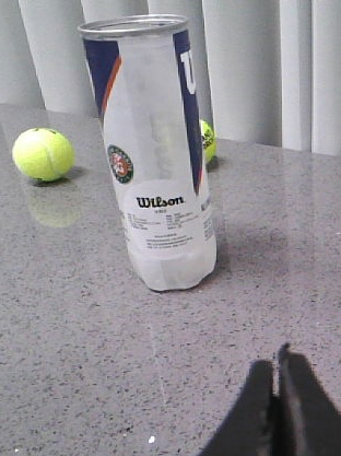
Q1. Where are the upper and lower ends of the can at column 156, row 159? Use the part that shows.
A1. column 134, row 15 and column 175, row 289

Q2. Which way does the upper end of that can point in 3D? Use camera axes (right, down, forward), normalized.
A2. [-0.11, -0.86, -0.50]

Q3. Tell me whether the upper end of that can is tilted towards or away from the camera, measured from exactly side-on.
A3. Towards the camera.

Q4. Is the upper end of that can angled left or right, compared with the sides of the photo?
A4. Left.

